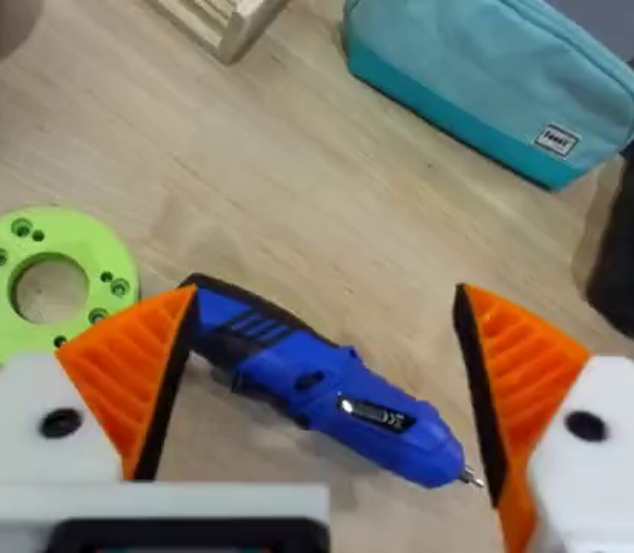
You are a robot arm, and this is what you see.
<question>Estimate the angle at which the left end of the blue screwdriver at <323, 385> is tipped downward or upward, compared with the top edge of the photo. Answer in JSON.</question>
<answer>{"direction": "up", "degrees": 33}</answer>
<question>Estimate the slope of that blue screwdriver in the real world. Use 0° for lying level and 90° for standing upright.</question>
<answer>6 degrees.</answer>
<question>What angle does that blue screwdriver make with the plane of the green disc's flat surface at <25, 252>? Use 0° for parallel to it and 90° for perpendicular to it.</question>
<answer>6 degrees.</answer>
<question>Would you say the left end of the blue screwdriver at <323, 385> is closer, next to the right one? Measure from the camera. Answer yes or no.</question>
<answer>Yes.</answer>
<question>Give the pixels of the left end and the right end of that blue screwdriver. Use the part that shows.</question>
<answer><177, 290> and <481, 488></answer>
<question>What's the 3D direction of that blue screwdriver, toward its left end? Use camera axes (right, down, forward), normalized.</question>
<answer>(-0.82, -0.55, -0.11)</answer>
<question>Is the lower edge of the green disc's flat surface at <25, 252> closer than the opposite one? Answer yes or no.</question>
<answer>Yes.</answer>
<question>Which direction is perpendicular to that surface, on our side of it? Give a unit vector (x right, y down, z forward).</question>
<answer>(0.38, -0.19, -0.91)</answer>
